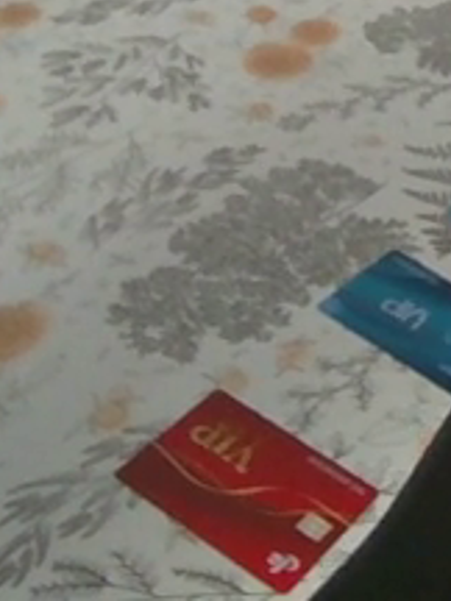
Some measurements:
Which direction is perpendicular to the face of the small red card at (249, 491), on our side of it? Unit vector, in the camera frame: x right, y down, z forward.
x=-0.01, y=-0.73, z=-0.68
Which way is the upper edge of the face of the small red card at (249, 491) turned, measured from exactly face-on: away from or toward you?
Away
